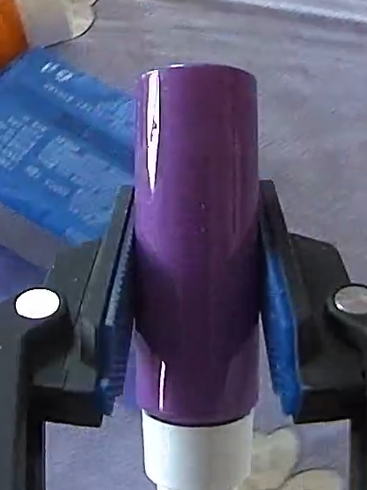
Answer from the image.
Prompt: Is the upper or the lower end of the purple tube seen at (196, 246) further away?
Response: lower

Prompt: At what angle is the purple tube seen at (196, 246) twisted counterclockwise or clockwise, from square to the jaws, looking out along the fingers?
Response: 1 degree counterclockwise

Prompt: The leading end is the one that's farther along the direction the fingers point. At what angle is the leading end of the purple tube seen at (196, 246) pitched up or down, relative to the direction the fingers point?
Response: 63 degrees up

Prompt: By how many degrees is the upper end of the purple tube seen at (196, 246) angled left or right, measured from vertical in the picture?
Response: 1 degree left

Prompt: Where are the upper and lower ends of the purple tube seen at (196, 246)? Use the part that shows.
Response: (193, 65) and (199, 425)

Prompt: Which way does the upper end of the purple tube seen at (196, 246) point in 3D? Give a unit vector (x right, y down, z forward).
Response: (-0.01, -0.99, -0.12)

